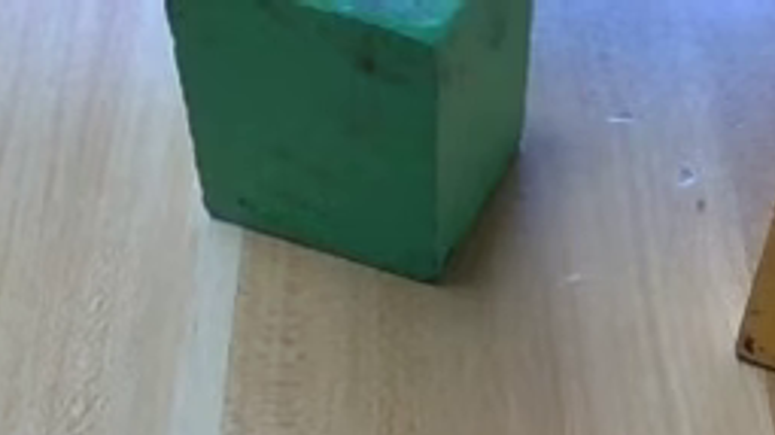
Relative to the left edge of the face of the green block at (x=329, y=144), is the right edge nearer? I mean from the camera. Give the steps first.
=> Normal (right, down, forward): (-0.36, 0.59, -0.72)
Result: yes
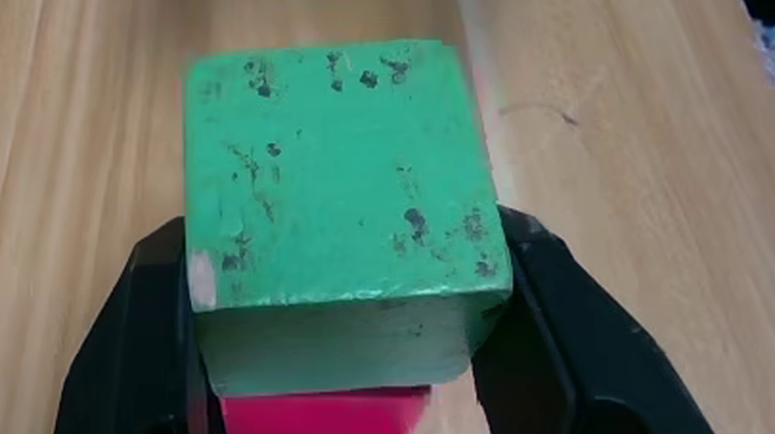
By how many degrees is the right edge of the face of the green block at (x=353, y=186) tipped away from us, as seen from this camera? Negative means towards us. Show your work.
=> Normal (right, down, forward): (0.12, -0.47, -0.88)
Result: 5
